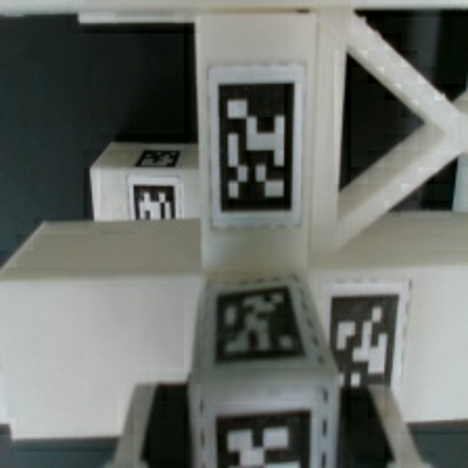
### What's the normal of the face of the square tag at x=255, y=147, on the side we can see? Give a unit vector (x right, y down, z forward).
(0.01, 0.34, -0.94)

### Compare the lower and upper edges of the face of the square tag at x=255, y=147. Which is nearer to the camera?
Upper.

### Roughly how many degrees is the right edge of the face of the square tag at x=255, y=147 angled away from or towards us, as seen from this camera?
4 deg away.

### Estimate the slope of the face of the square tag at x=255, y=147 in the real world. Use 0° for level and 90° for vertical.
2 deg.

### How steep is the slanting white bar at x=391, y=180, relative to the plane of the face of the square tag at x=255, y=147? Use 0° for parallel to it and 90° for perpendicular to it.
1 deg.

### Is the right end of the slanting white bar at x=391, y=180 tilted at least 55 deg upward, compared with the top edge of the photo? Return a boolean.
False

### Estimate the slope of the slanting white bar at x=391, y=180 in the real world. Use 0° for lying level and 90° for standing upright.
1 deg.

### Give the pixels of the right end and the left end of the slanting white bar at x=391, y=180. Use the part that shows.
x=461, y=126 and x=330, y=225

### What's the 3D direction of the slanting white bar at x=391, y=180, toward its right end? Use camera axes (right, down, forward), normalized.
(0.90, -0.40, -0.15)

